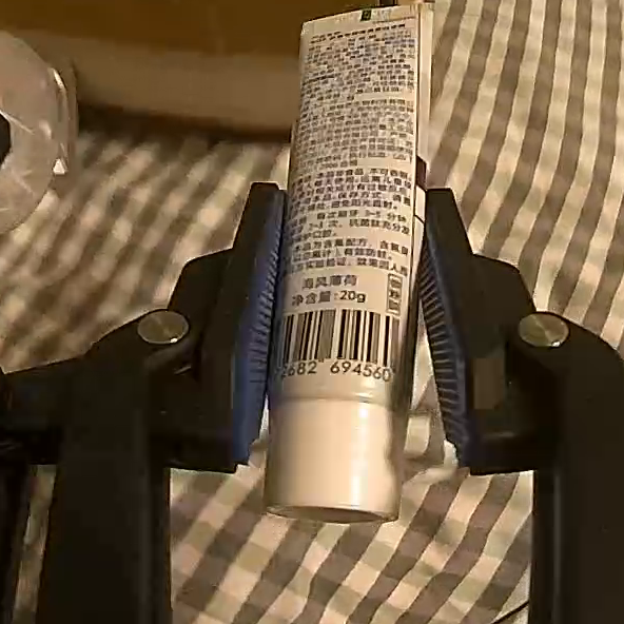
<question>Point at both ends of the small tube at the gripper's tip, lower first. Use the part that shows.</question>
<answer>326,520 and 372,1</answer>
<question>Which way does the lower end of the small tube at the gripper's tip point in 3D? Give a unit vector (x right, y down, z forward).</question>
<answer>[-0.11, 0.94, -0.34]</answer>
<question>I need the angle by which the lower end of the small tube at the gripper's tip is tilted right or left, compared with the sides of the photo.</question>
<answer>5 degrees left.</answer>
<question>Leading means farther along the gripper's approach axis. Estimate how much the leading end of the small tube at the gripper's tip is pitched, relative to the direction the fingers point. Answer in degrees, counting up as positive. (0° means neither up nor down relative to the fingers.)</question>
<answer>31</answer>
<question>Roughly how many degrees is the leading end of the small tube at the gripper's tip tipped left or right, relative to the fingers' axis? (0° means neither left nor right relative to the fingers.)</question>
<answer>5 degrees right.</answer>
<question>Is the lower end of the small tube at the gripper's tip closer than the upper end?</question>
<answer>Yes.</answer>
